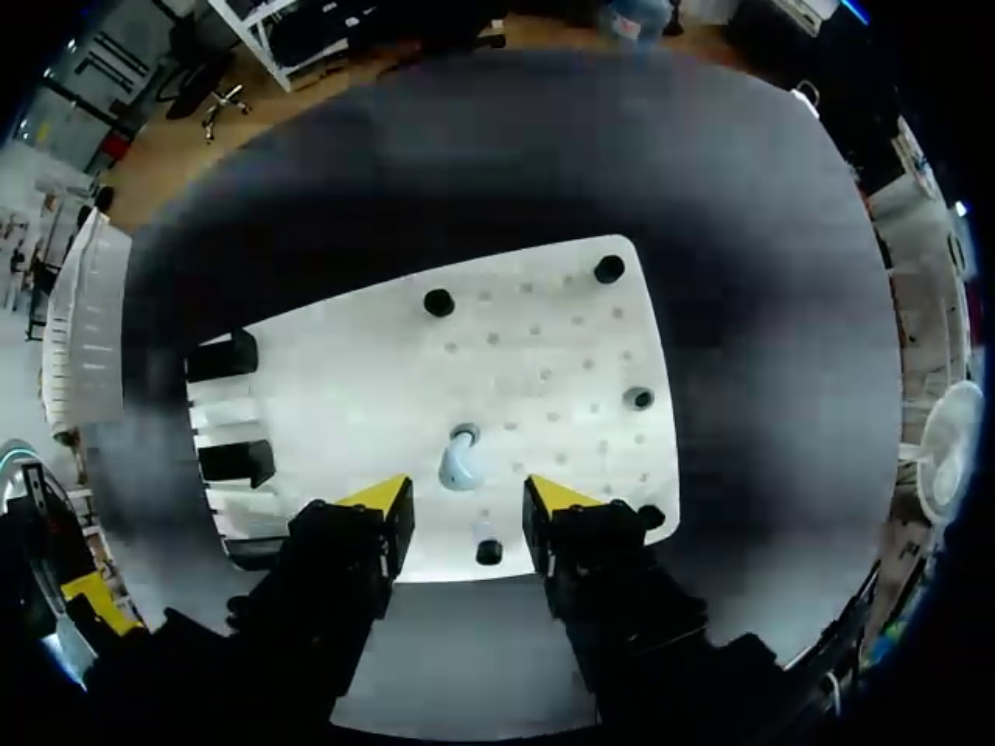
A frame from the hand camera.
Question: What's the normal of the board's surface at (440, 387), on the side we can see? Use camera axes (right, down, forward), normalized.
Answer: x=-0.04, y=-0.02, z=-1.00

